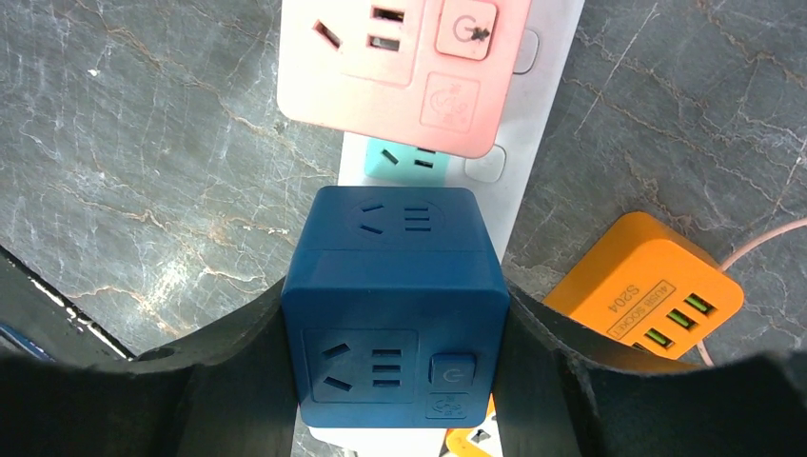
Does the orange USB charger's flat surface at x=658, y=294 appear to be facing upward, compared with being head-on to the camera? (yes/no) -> No.
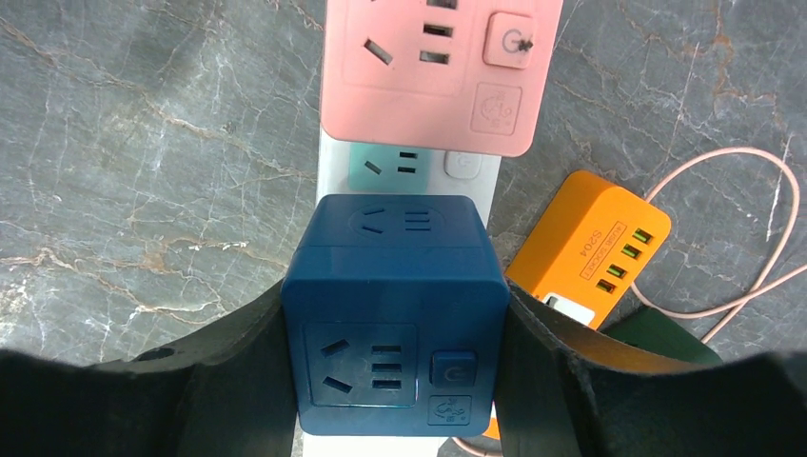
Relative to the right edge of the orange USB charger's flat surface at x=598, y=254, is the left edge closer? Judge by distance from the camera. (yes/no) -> Yes.
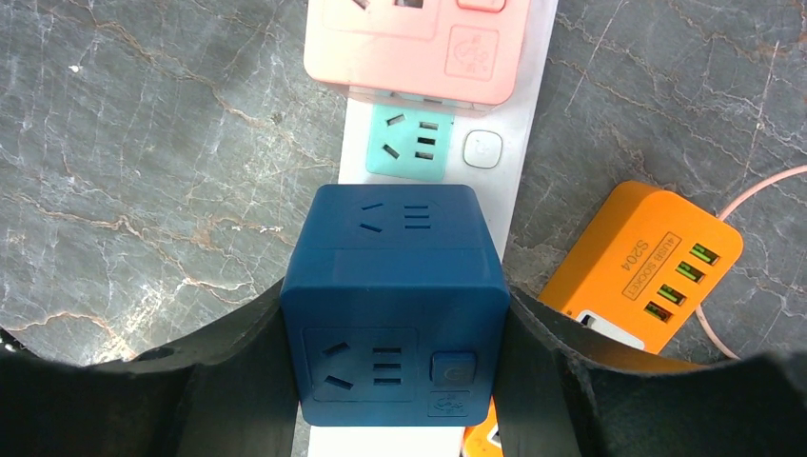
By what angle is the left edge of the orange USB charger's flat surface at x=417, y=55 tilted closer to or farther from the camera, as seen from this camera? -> Farther from the camera by 2 degrees.
